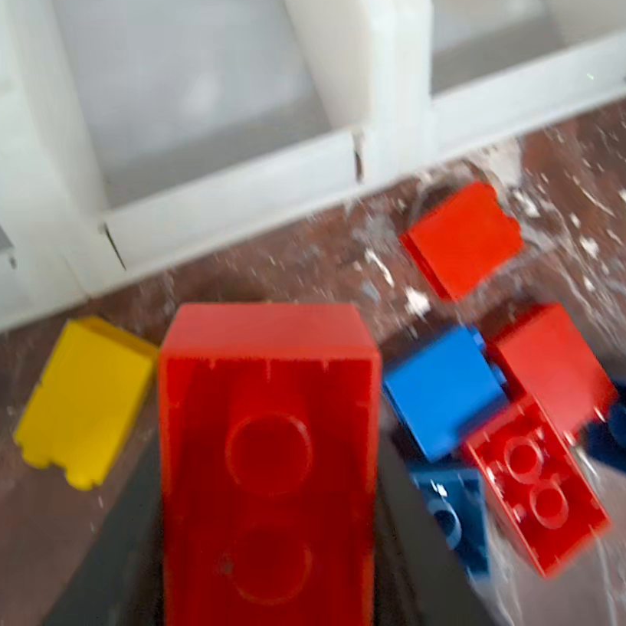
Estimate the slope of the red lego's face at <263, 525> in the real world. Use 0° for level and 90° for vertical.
15°

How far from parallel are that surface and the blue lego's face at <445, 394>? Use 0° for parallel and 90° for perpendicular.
14°

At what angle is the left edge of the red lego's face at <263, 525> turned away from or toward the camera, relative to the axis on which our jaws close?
away by 1°

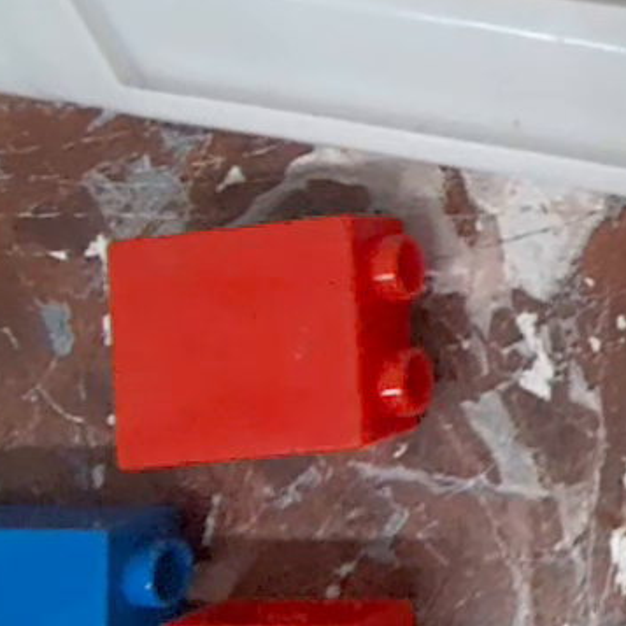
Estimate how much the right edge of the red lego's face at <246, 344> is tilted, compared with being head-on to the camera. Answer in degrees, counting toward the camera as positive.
35

